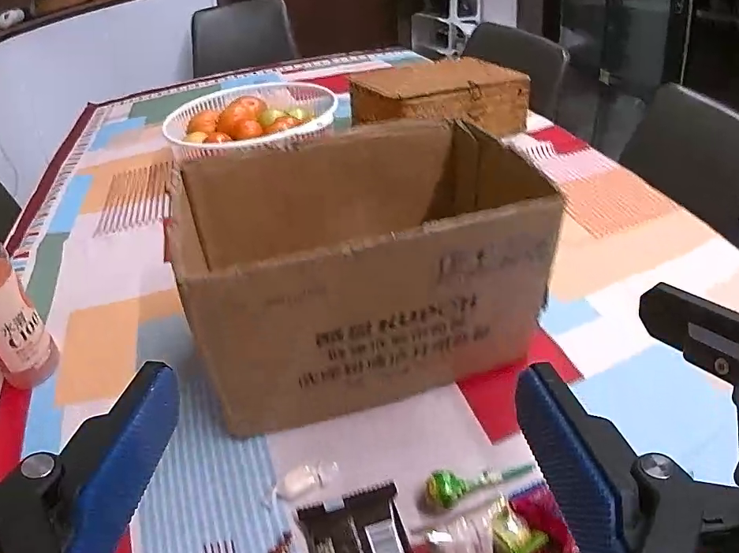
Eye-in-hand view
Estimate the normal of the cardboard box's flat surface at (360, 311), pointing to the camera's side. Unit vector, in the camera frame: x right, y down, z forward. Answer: (0.30, 0.62, -0.73)
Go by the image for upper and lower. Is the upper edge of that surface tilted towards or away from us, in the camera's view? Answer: Towards.
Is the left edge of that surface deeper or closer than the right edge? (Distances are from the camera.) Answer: Closer.
